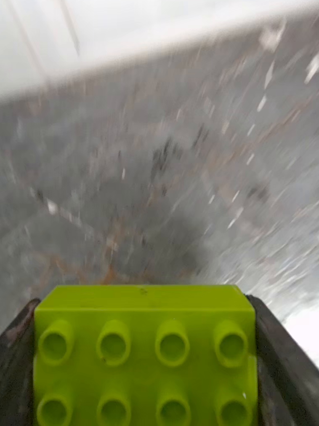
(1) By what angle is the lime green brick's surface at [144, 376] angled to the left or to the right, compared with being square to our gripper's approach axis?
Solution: Left by 2°.
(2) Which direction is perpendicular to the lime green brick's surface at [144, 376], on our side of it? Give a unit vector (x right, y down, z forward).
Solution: [0.03, 0.04, -1.00]
